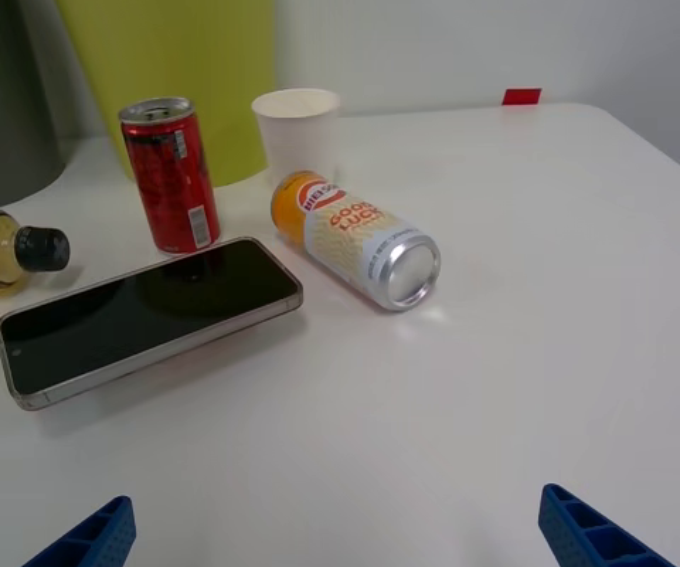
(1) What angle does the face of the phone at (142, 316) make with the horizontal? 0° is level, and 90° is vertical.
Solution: 3 deg
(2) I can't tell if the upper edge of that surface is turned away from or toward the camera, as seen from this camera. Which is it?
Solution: away
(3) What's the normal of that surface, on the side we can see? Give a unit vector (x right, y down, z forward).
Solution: [-0.07, -0.80, -0.60]
